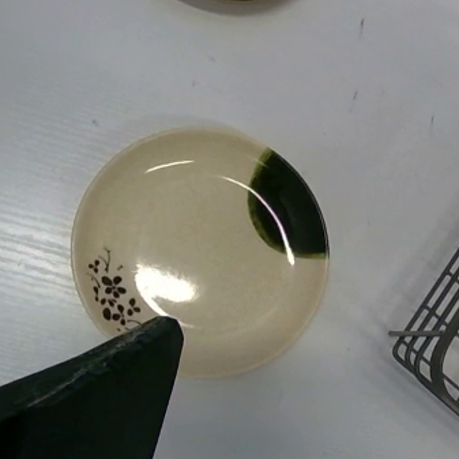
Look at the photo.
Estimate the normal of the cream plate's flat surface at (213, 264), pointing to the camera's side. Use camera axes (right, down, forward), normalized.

x=0.16, y=-0.14, z=-0.98

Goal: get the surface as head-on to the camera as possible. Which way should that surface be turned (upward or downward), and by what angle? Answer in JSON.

{"turn": "down", "degrees": 4}

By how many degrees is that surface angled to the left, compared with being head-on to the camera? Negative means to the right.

-8

